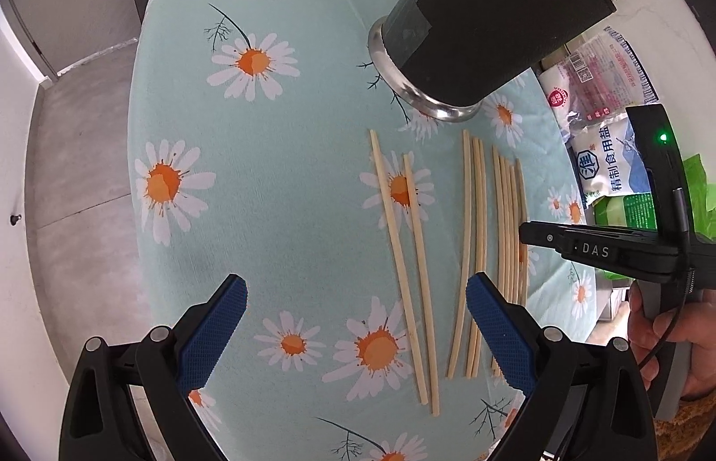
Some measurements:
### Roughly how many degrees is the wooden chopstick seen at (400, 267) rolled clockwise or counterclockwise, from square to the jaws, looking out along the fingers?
12° counterclockwise.

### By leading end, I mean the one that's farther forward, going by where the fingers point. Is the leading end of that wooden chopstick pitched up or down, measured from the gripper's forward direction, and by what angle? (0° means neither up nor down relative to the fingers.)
67° up.

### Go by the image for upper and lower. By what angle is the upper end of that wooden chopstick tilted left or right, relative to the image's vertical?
11° left.

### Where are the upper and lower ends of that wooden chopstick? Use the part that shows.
(371, 129) and (424, 404)

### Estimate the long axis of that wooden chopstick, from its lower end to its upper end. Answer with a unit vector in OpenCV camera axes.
(-0.19, -0.98, 0.03)

